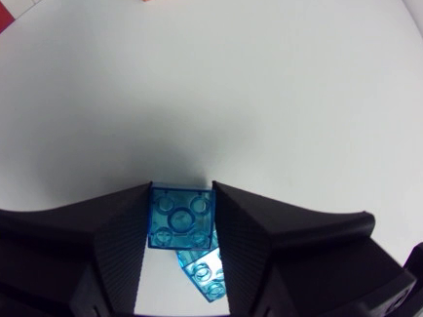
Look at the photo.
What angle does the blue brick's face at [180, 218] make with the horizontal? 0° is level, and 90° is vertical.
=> 11 deg
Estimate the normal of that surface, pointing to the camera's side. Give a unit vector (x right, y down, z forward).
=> x=0.16, y=-0.14, z=-0.98
